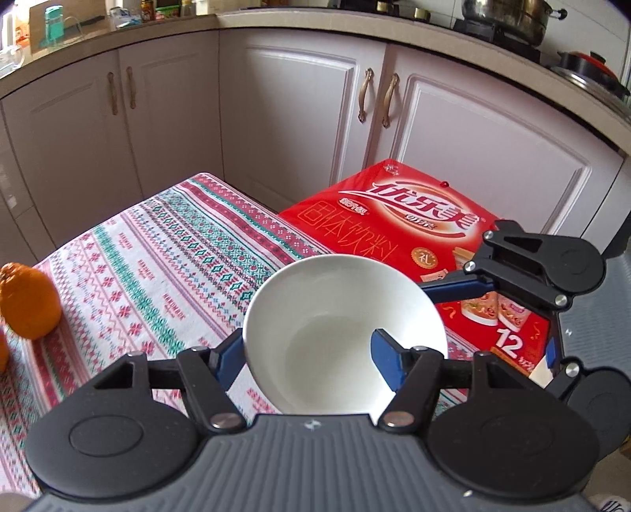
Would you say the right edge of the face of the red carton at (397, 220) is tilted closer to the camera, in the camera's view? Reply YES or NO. NO
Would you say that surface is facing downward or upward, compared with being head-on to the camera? up
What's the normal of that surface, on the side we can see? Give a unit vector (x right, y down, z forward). (0.12, -0.69, -0.72)
